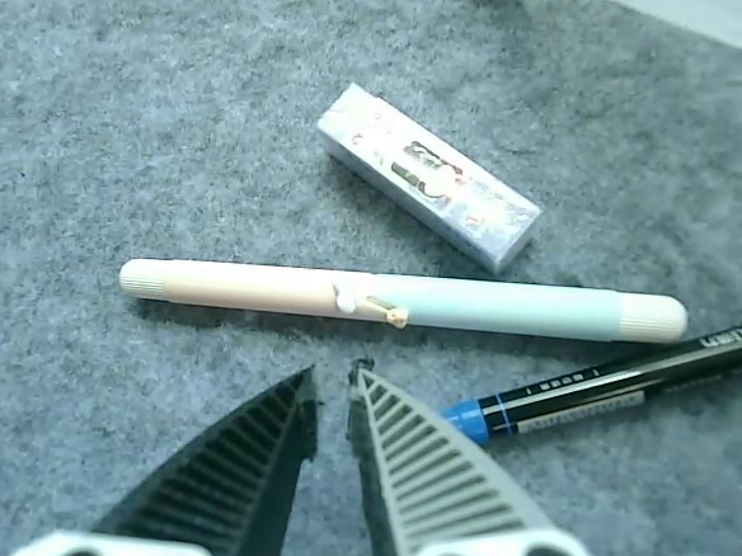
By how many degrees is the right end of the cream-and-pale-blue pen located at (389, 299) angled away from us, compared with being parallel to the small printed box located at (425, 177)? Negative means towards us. 5
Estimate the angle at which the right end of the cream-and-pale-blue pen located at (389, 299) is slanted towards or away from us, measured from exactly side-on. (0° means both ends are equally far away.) Towards by 9°
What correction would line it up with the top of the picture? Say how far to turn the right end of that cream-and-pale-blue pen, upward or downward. Turn it up by 5°
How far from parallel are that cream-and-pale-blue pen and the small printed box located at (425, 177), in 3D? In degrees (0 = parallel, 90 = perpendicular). 34°
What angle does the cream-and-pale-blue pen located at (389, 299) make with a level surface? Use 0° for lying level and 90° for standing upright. 1°
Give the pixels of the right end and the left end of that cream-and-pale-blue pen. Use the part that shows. (686, 325) and (119, 276)
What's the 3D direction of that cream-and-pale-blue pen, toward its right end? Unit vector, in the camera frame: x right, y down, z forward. x=0.98, y=0.08, z=-0.17
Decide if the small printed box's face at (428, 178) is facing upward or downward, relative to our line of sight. Up
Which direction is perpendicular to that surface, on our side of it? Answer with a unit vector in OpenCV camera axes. x=-0.17, y=-0.21, z=-0.96
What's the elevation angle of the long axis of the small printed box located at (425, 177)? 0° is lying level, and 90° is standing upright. 0°
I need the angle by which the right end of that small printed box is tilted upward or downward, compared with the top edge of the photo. Down by 36°
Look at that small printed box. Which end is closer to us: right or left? Right
